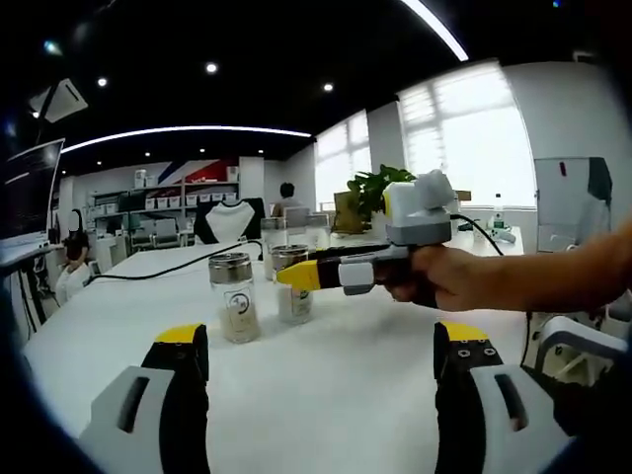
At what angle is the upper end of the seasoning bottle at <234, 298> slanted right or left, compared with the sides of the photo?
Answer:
10 degrees left
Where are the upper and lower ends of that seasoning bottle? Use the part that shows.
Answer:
<228, 253> and <243, 342>
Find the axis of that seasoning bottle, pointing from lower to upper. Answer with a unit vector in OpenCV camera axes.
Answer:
[-0.08, -1.00, -0.01]
